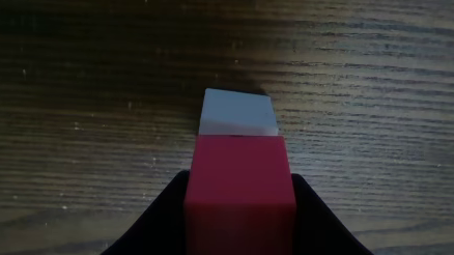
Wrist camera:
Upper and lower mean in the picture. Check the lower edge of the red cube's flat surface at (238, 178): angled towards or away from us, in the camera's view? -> towards
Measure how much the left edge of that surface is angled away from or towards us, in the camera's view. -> 3° towards
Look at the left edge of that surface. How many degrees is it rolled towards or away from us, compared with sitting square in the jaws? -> 2° towards
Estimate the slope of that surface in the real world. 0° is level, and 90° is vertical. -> 85°
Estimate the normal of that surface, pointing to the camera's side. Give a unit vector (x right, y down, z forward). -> [0.01, -0.84, -0.55]
